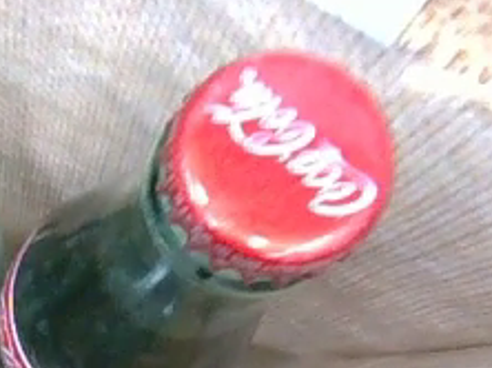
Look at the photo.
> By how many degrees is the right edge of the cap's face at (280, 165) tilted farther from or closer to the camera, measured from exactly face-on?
Farther from the camera by 12°
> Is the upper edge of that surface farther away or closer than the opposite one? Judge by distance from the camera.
Farther away
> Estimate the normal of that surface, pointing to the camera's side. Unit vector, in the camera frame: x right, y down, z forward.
[0.17, -0.20, -0.96]
